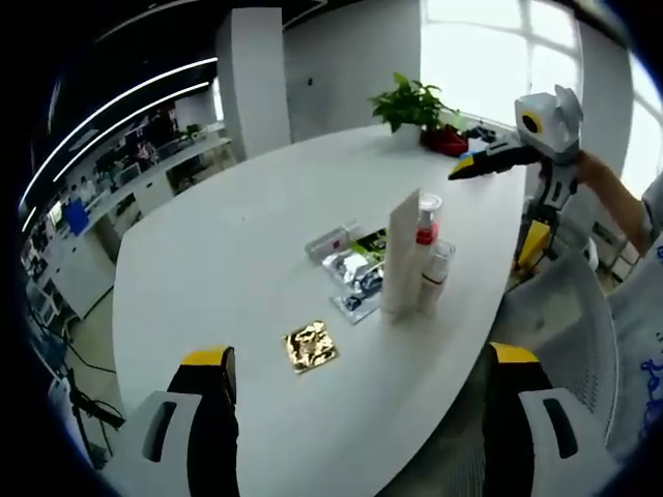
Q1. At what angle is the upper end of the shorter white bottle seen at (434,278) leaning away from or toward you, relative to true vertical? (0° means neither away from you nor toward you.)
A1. away from me by 4°

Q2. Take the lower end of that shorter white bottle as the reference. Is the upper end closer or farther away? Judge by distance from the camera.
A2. closer

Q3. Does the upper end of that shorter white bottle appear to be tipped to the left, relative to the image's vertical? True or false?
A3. false

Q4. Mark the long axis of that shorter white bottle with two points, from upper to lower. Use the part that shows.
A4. (444,242) and (423,313)

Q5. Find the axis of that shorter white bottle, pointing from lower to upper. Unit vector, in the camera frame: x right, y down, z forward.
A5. [-0.10, -0.80, -0.59]

